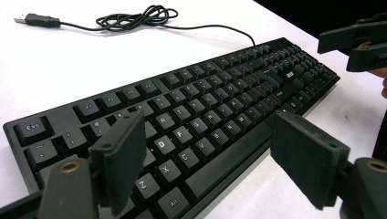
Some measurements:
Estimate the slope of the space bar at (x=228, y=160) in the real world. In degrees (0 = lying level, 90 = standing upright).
0°

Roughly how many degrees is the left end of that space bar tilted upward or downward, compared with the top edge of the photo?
40° down

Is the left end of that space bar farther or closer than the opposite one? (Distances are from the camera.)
closer

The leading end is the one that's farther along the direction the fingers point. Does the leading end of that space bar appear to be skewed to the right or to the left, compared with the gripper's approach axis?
right

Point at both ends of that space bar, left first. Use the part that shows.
(x=186, y=195) and (x=269, y=126)

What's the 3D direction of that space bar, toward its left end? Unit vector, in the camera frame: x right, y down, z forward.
(-0.72, 0.36, -0.59)

